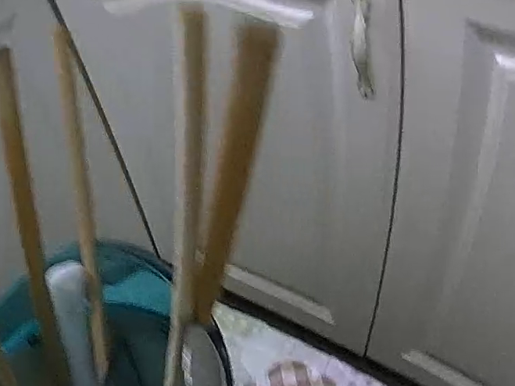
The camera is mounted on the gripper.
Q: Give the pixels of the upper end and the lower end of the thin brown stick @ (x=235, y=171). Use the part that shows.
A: (x=263, y=22) and (x=197, y=320)
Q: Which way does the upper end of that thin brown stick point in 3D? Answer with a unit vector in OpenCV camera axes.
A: (0.22, -0.72, -0.66)
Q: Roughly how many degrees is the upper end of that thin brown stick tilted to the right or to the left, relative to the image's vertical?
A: 13 degrees right
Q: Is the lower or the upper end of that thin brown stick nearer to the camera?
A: Upper
